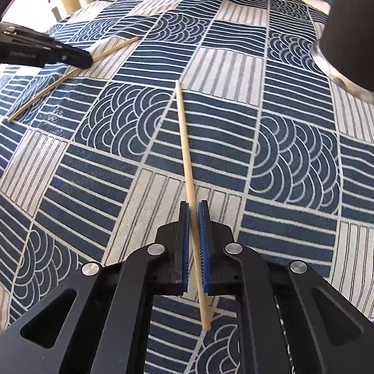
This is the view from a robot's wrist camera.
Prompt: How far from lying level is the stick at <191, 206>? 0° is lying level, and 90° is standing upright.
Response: 0 degrees

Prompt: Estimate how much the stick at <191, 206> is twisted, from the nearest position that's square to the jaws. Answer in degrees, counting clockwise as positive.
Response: -8

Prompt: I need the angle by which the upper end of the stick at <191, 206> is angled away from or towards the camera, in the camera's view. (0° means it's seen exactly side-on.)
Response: 22 degrees away from the camera

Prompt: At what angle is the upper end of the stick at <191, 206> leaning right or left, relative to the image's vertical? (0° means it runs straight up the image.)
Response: 6 degrees left

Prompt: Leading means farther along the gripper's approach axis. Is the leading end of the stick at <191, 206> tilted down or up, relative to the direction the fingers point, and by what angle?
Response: 47 degrees up

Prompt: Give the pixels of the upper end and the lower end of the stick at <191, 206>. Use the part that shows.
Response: <178, 80> and <205, 330>

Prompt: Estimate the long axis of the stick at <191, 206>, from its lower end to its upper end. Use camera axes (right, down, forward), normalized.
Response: (-0.10, -0.93, 0.34)

